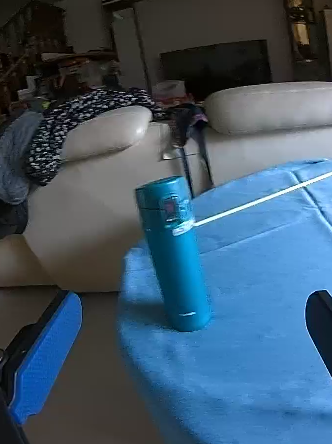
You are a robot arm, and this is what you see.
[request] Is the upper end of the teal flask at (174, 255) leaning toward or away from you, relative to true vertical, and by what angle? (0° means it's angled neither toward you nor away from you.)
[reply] 1 deg toward
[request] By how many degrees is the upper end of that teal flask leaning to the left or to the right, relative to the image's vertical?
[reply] 12 deg left
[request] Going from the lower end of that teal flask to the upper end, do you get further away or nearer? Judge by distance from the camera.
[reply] nearer
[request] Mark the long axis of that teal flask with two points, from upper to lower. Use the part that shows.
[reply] (158, 179) and (190, 331)
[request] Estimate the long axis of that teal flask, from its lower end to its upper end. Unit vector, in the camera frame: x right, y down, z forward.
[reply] x=-0.18, y=-0.85, z=-0.49
